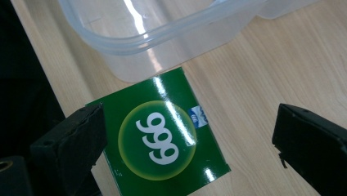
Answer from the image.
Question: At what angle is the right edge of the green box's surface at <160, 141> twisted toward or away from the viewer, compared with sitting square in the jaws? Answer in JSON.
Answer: {"direction": "away", "degrees": 3}

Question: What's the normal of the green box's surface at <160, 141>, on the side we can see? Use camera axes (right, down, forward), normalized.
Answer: (0.07, -0.18, -0.98)

